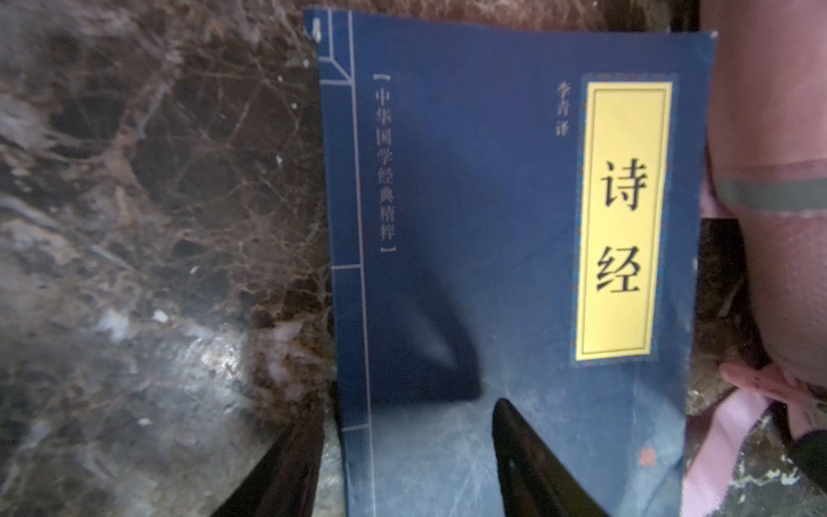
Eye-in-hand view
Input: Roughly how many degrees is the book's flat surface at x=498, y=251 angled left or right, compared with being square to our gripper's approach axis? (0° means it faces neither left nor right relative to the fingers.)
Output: 9° right.
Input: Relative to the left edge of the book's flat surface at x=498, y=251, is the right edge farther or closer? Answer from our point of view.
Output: Farther.
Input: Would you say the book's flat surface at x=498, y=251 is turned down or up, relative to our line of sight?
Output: Down.
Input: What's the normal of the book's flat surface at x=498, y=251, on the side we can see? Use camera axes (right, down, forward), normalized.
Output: [0.18, 0.16, -0.97]
